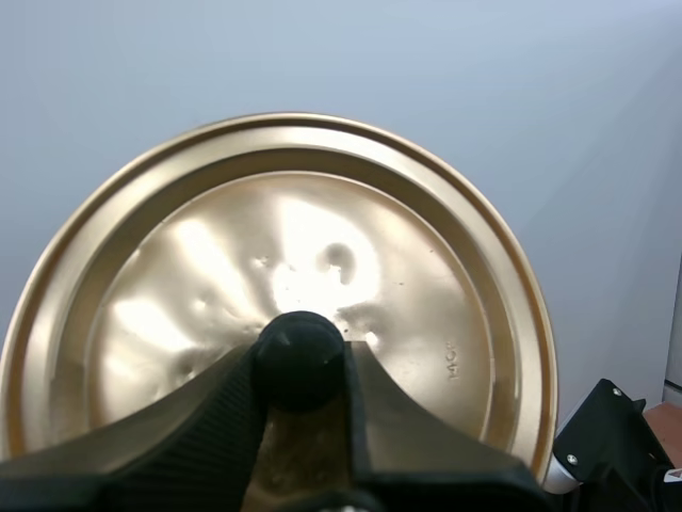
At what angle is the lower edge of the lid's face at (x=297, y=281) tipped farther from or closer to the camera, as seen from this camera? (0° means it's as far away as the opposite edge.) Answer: Closer to the camera by 8°
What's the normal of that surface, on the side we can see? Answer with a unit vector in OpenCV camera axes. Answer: [0.09, -0.19, -0.98]
